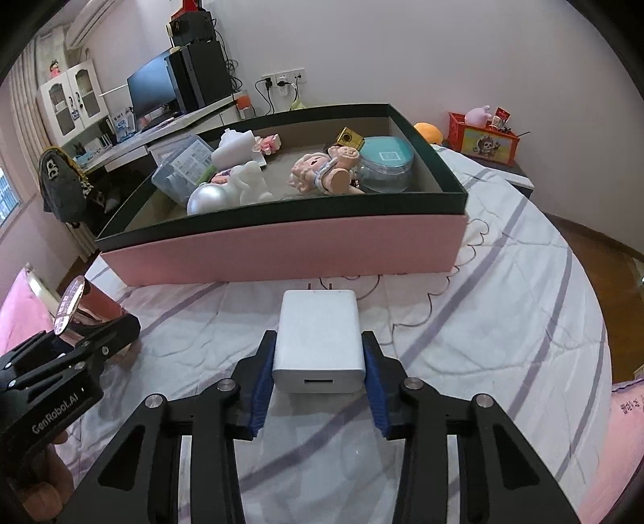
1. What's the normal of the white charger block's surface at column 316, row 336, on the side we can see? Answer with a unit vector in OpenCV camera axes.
[-0.05, -0.82, -0.57]
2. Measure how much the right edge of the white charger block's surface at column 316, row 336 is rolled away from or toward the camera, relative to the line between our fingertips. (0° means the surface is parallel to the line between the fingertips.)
4 degrees toward the camera
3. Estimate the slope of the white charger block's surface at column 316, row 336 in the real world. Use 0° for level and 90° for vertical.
14 degrees
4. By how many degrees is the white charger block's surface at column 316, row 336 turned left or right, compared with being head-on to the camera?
5 degrees left
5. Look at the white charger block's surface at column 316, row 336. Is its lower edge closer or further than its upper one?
Closer
